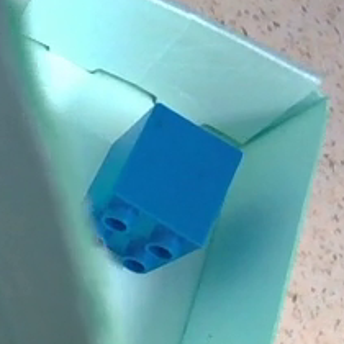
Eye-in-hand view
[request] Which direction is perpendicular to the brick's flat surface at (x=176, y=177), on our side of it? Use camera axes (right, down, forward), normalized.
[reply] [0.51, -0.35, -0.79]
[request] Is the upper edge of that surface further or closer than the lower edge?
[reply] Further
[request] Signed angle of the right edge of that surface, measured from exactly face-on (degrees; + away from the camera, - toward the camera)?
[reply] 33
